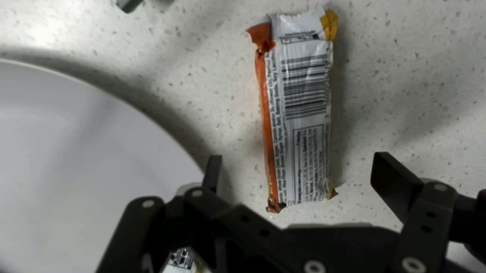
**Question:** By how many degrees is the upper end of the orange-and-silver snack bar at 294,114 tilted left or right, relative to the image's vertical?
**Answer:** 2 degrees left

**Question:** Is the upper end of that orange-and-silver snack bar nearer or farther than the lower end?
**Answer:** nearer

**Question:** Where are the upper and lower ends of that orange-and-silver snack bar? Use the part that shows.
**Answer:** 290,9 and 298,214

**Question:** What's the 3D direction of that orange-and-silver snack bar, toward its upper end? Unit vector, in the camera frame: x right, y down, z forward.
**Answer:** [-0.10, -0.92, -0.37]

